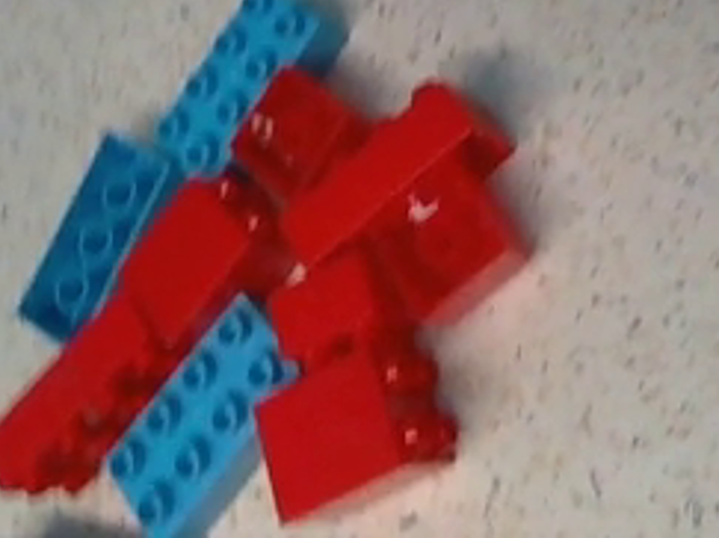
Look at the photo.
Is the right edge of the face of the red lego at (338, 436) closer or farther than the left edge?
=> Closer.
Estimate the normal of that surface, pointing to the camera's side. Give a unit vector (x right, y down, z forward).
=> [-0.49, -0.11, -0.86]
